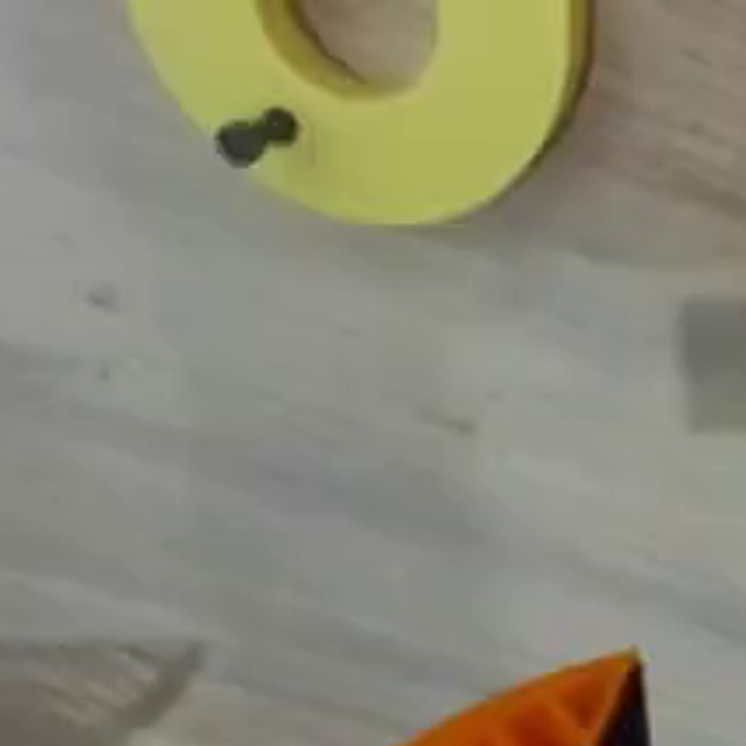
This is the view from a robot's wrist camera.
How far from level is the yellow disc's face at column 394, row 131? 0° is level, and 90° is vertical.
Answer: 0 degrees
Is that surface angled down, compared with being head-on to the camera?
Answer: yes
